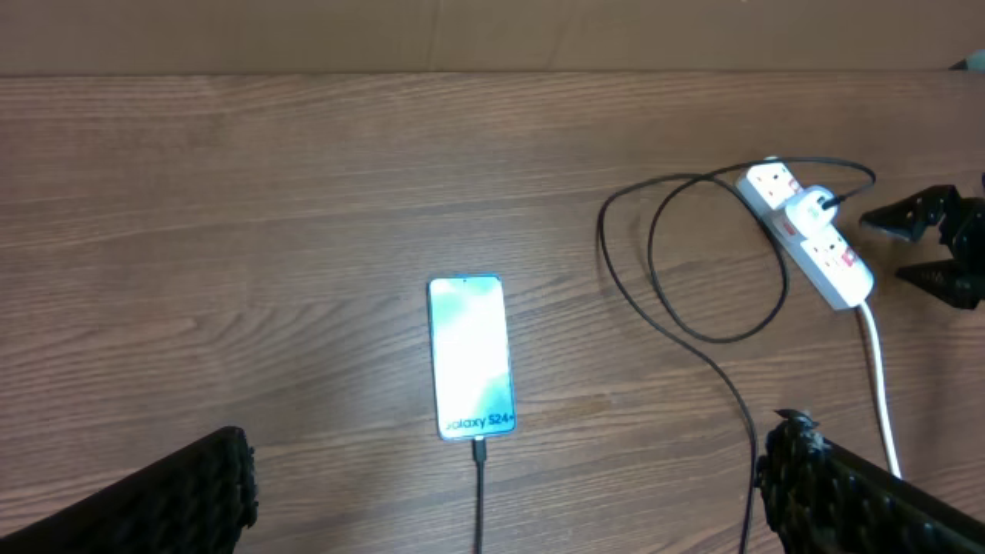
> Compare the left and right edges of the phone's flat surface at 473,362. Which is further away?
the right edge
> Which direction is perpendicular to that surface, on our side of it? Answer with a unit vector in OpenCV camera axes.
[0.21, -0.24, -0.95]
